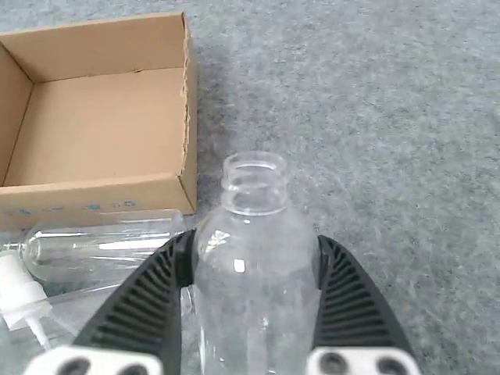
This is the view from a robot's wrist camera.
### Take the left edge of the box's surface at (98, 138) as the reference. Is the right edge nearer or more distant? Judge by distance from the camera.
Nearer.

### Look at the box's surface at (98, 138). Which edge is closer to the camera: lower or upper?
Lower.

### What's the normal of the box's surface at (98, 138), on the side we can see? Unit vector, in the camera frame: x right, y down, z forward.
x=-0.08, y=-0.51, z=-0.86

